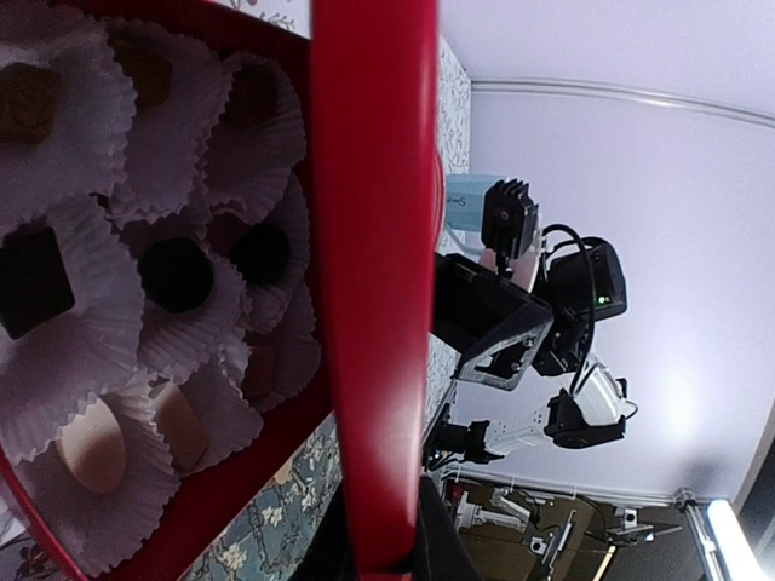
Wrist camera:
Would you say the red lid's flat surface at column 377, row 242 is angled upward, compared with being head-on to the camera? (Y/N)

N

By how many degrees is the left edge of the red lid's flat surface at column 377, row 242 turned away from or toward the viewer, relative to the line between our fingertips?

0 deg.

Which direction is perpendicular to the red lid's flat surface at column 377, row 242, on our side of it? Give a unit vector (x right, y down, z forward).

x=0.01, y=0.40, z=-0.92

